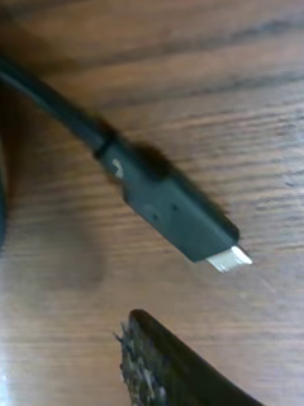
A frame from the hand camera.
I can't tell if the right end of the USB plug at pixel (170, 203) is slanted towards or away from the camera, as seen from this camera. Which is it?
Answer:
Away from the camera.
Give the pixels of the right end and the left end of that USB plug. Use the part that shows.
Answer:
(243, 269) and (104, 144)
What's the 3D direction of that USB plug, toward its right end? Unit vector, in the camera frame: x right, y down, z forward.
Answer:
[0.68, 0.63, 0.38]
